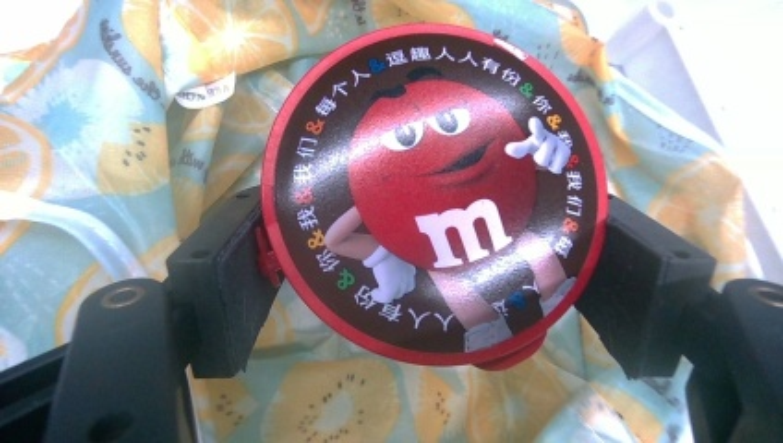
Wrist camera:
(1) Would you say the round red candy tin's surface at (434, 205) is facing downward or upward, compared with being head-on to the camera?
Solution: Up.
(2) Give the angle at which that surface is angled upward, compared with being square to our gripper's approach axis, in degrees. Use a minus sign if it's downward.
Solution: 26
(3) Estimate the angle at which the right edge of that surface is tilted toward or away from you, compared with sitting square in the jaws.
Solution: Away by 6°.
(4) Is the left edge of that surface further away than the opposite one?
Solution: No.
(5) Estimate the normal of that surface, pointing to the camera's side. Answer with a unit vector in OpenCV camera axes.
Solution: x=0.10, y=-0.15, z=-0.98
